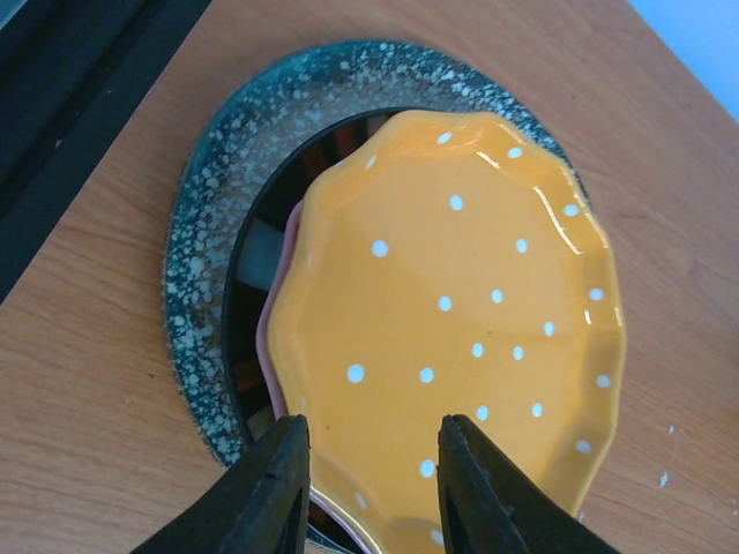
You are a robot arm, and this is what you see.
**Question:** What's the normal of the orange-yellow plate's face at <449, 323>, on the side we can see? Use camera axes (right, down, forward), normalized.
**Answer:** x=0.50, y=-0.07, z=-0.86

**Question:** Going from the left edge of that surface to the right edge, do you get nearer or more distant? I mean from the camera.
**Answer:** more distant

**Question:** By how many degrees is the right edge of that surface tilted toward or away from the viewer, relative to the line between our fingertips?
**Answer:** 30° away

